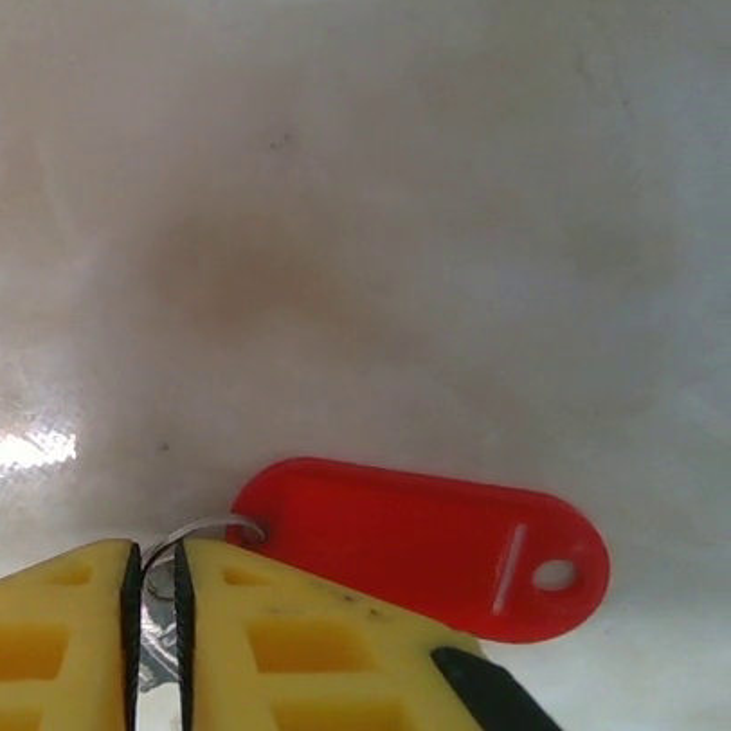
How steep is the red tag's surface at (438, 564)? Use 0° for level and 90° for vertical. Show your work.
Normal (right, down, forward): x=0.13, y=0.31, z=-0.94
Up: x=0.10, y=0.36, z=-0.93
Result: 3°
